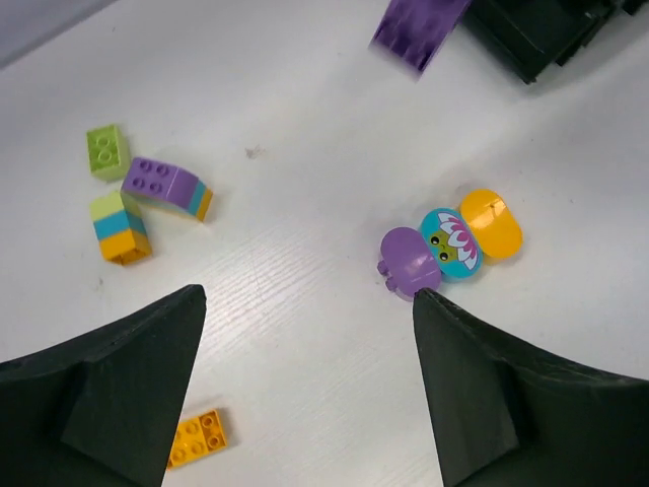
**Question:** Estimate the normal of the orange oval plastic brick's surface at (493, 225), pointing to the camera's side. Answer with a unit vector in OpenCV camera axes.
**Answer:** (-0.07, -0.23, -0.97)

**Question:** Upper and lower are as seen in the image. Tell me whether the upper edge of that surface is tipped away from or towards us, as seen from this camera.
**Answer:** away

